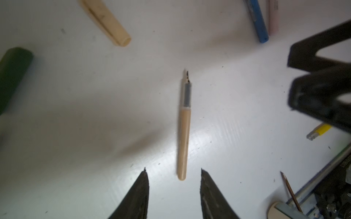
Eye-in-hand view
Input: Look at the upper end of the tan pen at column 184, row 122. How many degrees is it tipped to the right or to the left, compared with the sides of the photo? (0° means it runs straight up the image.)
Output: to the right by 3 deg
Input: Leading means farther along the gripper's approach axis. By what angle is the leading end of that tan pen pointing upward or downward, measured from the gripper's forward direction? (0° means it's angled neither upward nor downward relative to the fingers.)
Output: upward by 65 deg
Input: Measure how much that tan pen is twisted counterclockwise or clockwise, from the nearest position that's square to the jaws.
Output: clockwise by 3 deg
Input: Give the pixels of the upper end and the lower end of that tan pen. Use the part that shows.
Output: column 186, row 69 and column 181, row 180
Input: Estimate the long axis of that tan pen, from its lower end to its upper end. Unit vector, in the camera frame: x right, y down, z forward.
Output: x=0.05, y=-1.00, z=-0.04
